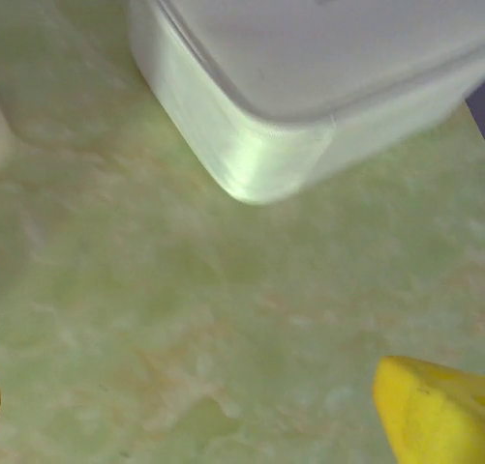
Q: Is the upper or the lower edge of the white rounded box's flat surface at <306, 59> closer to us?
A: lower
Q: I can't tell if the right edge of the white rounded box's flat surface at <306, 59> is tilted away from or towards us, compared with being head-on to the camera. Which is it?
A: away
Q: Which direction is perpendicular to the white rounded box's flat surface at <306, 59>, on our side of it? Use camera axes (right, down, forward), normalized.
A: (0.22, -0.35, -0.91)
